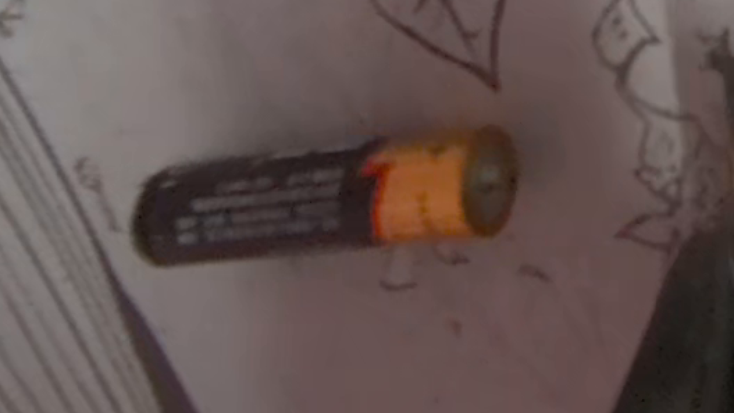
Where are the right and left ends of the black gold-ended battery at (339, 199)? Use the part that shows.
(517, 181) and (133, 219)
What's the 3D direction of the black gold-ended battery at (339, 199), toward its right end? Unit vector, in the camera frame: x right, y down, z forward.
x=0.79, y=-0.01, z=-0.61
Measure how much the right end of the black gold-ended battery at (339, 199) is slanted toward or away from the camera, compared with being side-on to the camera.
toward the camera by 40 degrees
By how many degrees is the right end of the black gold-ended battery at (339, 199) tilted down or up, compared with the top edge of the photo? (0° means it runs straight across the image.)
up by 6 degrees
